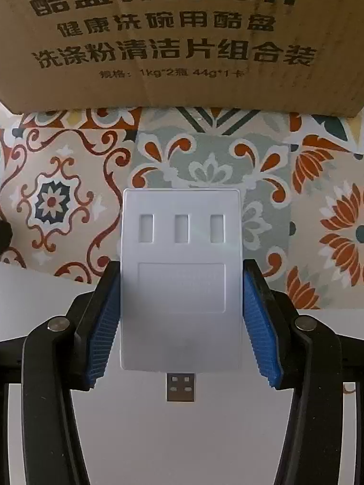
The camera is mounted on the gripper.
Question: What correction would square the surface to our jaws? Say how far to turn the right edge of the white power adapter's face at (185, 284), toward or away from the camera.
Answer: turn it away from the camera by 2°

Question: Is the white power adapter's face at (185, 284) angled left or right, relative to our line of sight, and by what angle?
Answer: left by 1°

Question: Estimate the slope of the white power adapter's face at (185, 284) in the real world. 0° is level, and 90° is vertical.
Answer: 5°

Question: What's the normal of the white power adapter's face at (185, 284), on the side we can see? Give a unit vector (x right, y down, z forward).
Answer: [-0.02, -0.08, -1.00]

